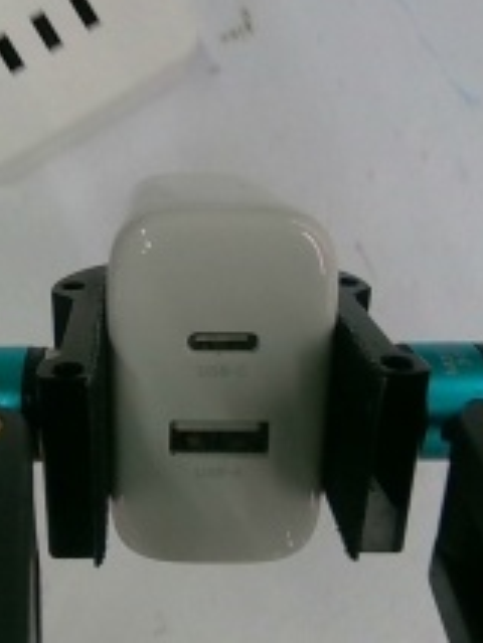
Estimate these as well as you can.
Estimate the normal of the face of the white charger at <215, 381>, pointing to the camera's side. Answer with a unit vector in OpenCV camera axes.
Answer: x=0.13, y=0.28, z=-0.95
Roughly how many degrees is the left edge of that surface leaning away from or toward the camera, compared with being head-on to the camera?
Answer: toward the camera by 6 degrees
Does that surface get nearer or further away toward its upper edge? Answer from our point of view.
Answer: nearer
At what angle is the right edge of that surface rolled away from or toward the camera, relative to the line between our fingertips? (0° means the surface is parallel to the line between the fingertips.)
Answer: toward the camera by 2 degrees
